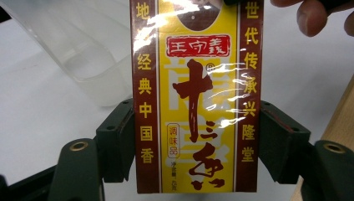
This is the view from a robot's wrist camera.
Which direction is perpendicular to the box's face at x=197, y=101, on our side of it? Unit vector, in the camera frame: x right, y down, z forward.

(-0.01, 0.08, -1.00)

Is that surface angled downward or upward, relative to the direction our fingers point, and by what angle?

Up by 13 degrees.

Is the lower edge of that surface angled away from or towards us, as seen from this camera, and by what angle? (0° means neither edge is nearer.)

Away by 5 degrees.

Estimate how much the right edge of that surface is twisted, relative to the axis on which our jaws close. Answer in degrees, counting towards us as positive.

1

